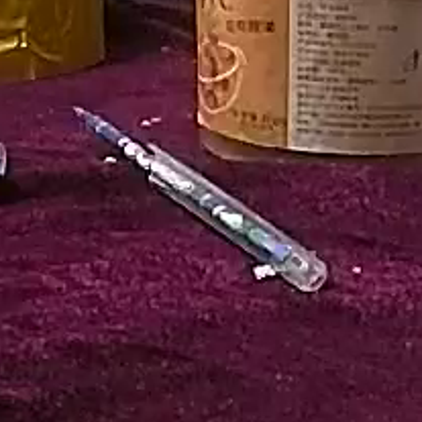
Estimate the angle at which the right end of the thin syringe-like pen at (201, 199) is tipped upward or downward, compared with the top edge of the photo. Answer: 35° down
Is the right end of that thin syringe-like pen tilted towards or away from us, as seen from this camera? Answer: towards
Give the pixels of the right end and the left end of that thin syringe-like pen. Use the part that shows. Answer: (323, 290) and (74, 115)
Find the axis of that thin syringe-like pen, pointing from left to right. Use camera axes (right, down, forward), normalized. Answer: x=0.46, y=0.35, z=-0.82
